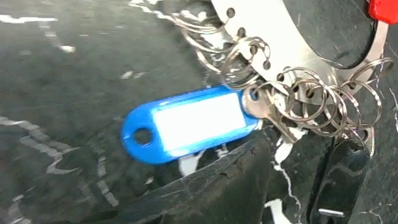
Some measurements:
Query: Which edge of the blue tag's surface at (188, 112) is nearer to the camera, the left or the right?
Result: Left.
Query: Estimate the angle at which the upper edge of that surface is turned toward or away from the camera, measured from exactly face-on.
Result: 5° toward.
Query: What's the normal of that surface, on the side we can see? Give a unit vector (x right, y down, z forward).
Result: x=0.29, y=0.09, z=-0.95
